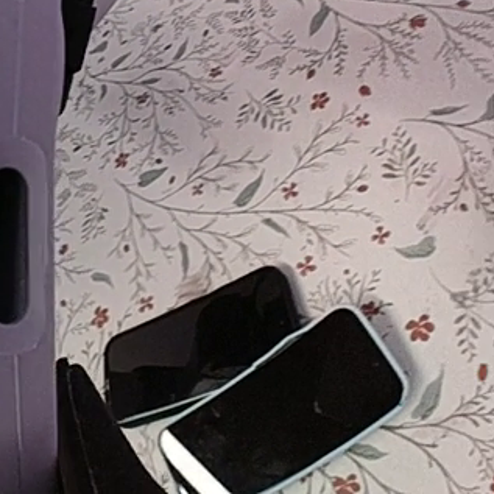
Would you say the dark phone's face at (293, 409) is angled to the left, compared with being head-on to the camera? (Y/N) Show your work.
Normal (right, down, forward): (-0.36, -0.27, -0.90)
Result: Y
